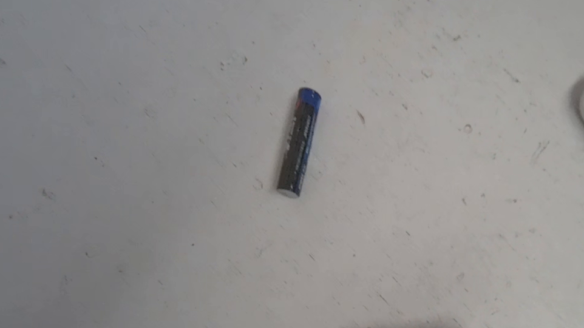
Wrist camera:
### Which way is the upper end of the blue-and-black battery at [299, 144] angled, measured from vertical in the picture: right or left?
Right.

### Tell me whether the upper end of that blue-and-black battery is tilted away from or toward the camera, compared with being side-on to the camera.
Away.

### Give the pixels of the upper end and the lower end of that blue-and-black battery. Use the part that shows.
[311, 89] and [287, 196]

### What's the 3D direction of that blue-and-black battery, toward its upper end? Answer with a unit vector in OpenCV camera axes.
x=0.25, y=-0.93, z=0.29

